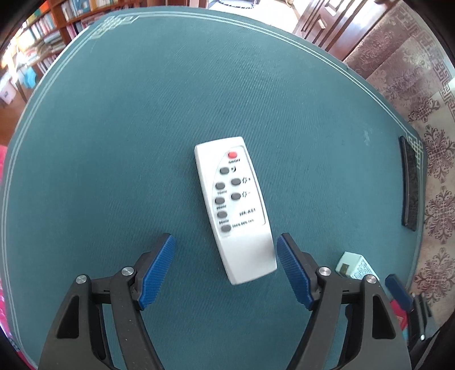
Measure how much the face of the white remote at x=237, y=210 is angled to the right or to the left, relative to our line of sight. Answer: 9 degrees right
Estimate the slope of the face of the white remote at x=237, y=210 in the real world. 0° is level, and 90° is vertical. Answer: 3 degrees
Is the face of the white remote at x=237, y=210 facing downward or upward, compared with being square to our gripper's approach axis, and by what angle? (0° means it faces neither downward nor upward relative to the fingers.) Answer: 24 degrees up
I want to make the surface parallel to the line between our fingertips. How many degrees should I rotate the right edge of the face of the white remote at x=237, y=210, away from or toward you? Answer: turn it 4 degrees toward me
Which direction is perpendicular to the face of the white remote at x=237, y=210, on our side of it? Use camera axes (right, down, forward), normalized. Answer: x=0.10, y=-0.18, z=-0.98
